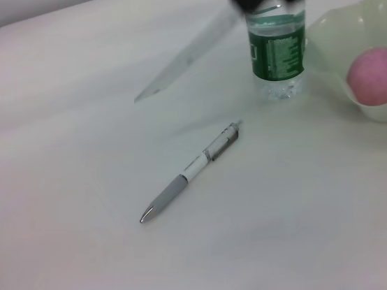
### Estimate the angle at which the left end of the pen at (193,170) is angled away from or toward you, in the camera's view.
toward by 26°

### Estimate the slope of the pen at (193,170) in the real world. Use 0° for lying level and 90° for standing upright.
0°

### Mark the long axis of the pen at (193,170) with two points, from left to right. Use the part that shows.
(139,221) and (243,122)

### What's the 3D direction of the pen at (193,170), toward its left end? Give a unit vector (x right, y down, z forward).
x=-0.66, y=0.59, z=-0.46

